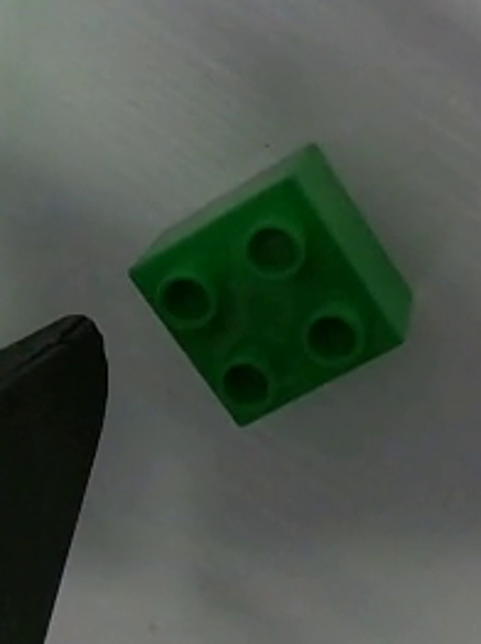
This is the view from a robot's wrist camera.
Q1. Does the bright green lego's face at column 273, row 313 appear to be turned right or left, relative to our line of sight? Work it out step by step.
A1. Normal (right, down, forward): (-0.20, 0.41, -0.89)
Result: Left.

